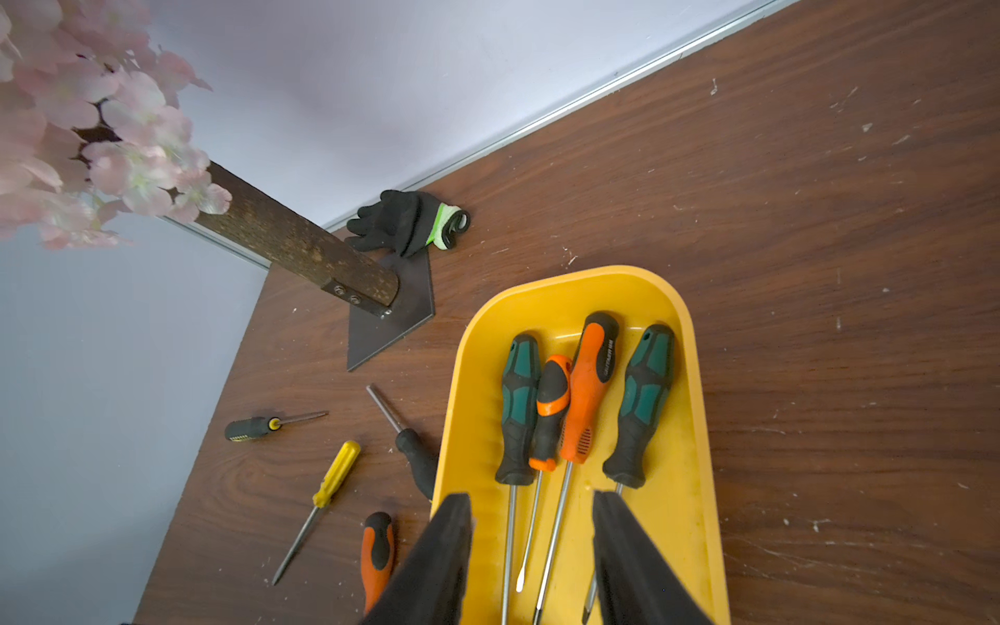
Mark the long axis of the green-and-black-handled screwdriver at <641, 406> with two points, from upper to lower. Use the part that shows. <662, 324> and <618, 493>
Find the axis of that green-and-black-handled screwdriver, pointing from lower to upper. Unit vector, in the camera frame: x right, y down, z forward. x=0.35, y=-0.92, z=0.18
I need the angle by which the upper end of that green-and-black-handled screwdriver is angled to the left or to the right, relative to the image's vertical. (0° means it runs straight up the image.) 15 deg to the right.
